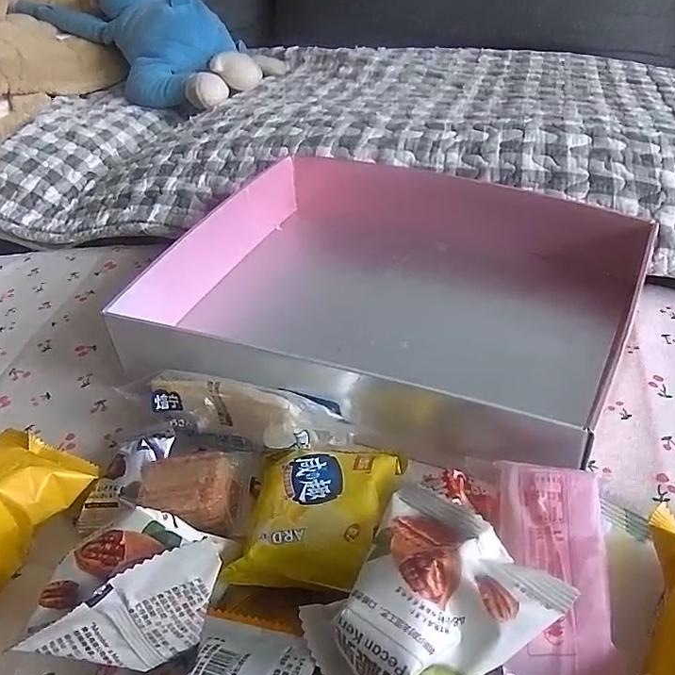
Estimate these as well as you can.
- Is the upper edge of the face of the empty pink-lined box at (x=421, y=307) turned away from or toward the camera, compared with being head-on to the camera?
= away
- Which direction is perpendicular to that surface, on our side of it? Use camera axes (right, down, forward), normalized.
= [-0.09, -0.78, -0.62]
